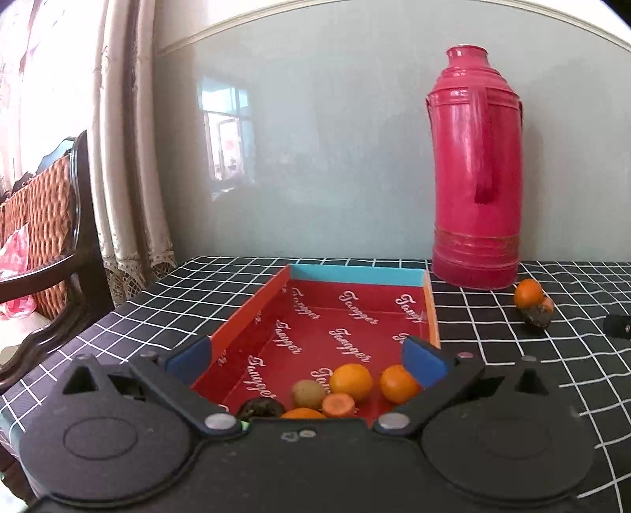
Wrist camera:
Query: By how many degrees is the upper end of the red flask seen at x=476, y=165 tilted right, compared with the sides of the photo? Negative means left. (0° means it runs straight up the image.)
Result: -2
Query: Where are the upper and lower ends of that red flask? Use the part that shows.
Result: x=462, y=45 and x=471, y=288
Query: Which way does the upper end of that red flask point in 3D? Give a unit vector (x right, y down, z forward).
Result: (-0.11, -0.94, -0.33)
